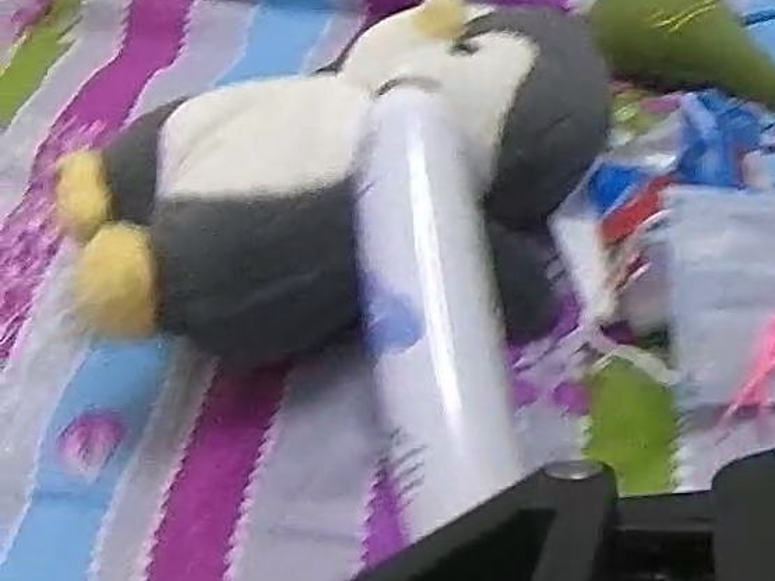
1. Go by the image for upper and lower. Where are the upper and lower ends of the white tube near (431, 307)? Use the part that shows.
(408, 81) and (475, 530)
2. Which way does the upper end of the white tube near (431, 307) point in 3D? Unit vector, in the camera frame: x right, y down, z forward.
x=-0.10, y=-0.86, z=0.49
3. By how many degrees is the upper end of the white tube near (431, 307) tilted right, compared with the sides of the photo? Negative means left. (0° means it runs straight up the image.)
-9
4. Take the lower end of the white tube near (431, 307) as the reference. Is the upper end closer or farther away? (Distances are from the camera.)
farther away
